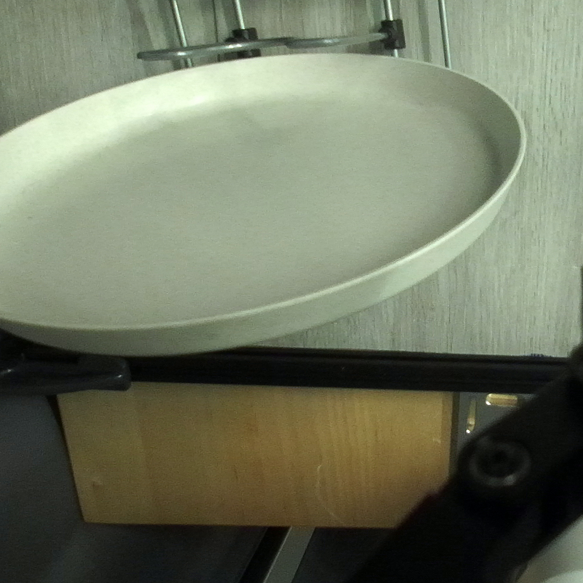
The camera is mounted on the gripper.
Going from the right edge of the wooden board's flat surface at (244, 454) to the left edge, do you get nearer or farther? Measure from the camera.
farther
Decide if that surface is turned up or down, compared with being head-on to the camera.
down
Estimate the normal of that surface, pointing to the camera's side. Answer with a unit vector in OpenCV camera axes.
x=-0.33, y=0.39, z=-0.86
